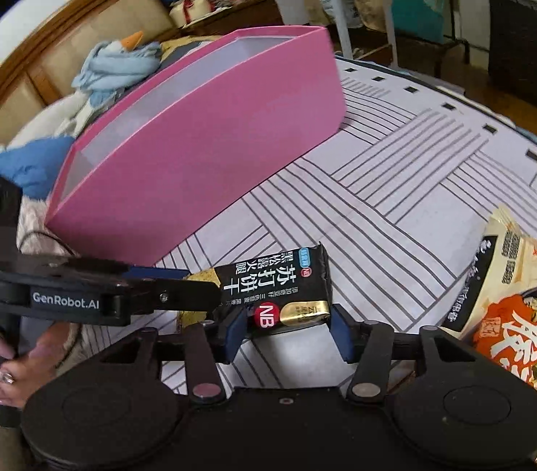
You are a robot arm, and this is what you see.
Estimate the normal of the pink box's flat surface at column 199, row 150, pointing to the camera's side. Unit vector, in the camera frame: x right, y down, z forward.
(0.48, 0.61, -0.63)
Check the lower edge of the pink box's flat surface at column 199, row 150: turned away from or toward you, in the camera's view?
Away.
